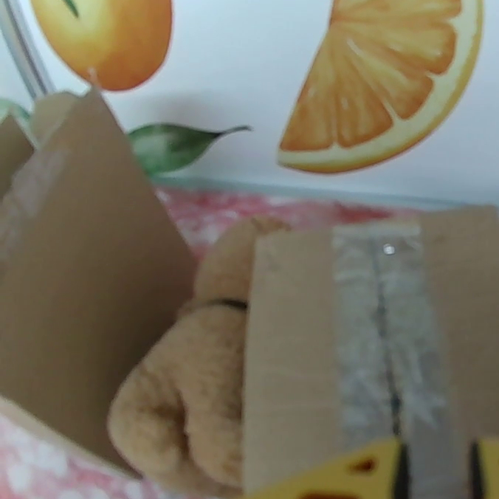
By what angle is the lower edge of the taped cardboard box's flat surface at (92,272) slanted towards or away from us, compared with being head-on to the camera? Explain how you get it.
Normal (right, down, forward): x=0.85, y=0.04, z=-0.52
Result: 6 deg away from us
